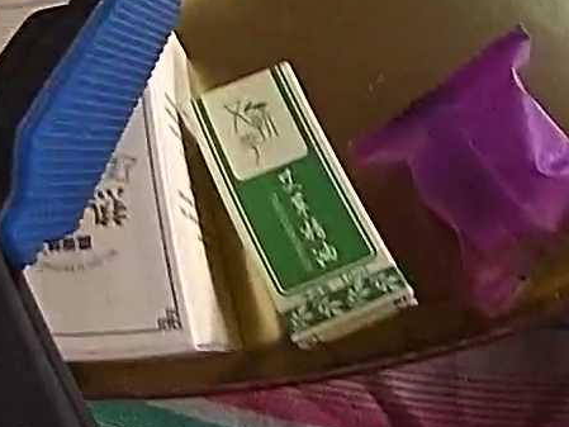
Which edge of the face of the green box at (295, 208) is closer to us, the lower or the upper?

lower

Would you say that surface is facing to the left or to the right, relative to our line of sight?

left

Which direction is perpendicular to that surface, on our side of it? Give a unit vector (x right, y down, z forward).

(-0.16, -0.19, -0.97)

